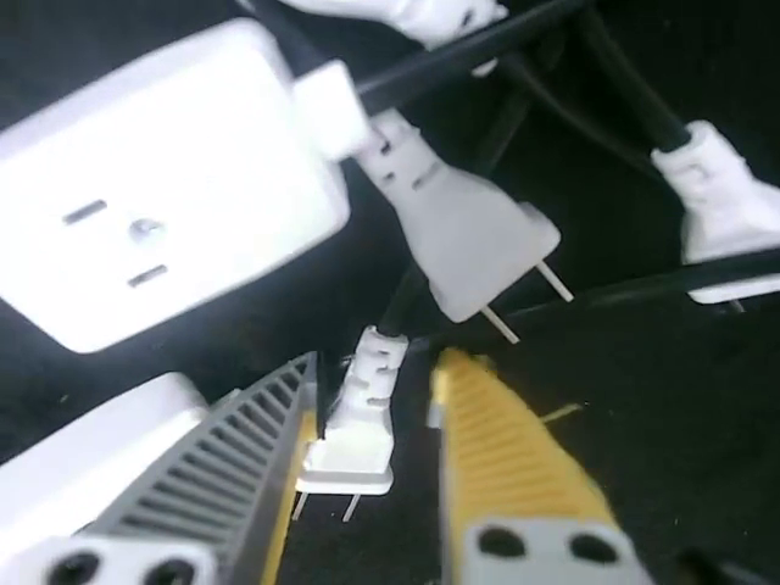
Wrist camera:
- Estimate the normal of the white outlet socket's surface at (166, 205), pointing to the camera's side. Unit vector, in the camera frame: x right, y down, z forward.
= [0.18, 0.60, -0.78]
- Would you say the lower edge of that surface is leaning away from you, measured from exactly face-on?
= Yes.
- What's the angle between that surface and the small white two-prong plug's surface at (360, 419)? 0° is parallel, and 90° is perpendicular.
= 12°.
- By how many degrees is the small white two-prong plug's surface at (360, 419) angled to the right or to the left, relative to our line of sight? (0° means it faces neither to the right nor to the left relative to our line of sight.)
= 0°.
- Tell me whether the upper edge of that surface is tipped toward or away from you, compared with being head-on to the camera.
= Toward.
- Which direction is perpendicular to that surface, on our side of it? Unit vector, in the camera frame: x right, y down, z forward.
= [0.04, 0.48, -0.88]
